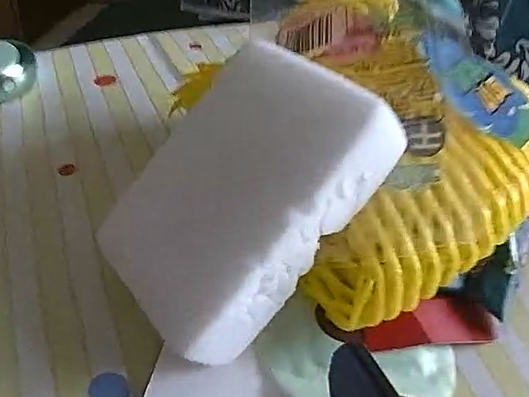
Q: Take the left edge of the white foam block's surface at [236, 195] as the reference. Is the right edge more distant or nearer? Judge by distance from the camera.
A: Nearer.
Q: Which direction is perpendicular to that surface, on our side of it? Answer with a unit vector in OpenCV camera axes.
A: [-0.48, -0.29, -0.83]
